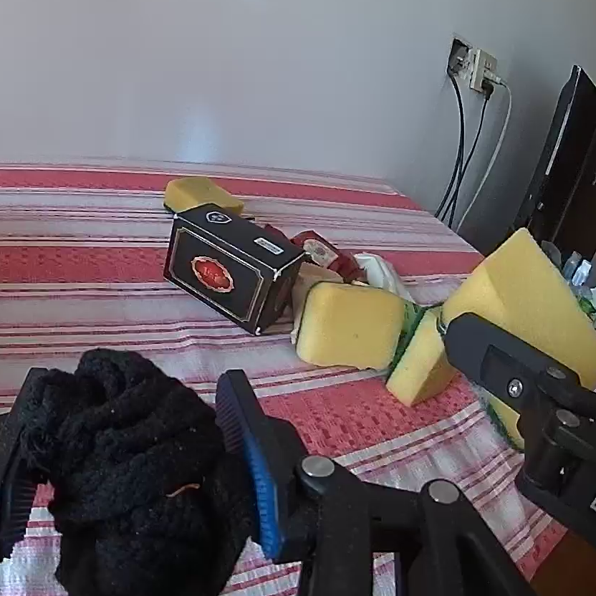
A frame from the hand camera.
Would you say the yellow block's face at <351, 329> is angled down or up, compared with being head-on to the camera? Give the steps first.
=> Normal (right, down, forward): x=0.19, y=0.30, z=-0.93
Result: Down
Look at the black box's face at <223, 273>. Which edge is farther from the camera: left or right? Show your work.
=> Normal (right, down, forward): x=-0.41, y=0.32, z=-0.85
Result: Left
